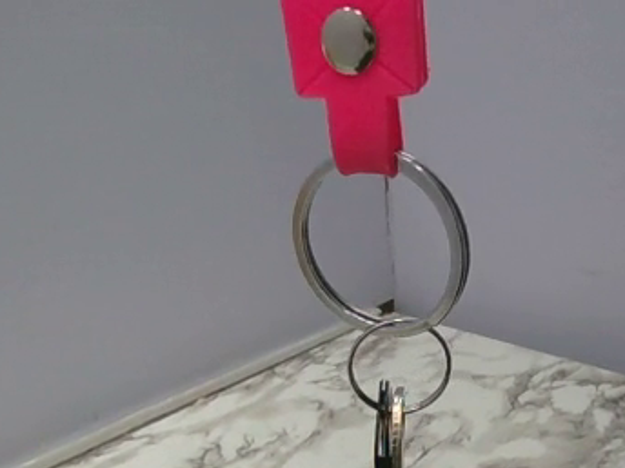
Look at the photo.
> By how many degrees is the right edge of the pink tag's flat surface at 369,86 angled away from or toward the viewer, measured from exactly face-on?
5 degrees toward the viewer
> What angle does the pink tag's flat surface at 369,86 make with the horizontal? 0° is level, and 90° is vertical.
79 degrees
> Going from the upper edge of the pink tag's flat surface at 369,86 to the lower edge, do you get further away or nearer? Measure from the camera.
further away
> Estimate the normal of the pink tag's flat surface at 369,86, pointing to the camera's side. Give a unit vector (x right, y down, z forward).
(-0.14, 0.44, -0.89)
